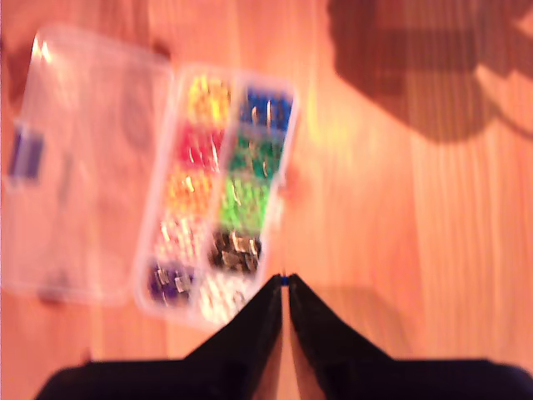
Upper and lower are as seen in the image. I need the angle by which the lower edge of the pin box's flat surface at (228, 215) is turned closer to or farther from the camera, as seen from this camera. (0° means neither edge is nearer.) 0 degrees
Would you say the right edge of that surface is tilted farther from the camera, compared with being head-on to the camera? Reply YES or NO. NO
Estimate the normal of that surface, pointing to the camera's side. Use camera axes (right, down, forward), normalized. x=-0.25, y=-0.04, z=-0.97
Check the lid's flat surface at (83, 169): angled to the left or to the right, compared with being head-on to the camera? left
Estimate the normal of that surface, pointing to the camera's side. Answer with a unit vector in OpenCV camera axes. x=-0.17, y=-0.02, z=-0.99
